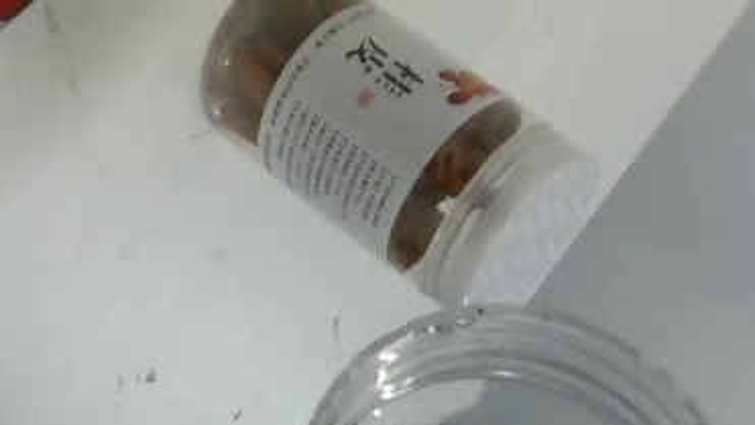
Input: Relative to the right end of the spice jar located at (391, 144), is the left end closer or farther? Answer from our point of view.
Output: Farther.
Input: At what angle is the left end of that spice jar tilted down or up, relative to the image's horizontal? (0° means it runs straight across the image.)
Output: 34° up.
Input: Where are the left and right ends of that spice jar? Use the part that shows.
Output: (218, 28) and (559, 256)
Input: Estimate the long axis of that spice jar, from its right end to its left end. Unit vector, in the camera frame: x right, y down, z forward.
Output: [-0.77, -0.52, 0.37]
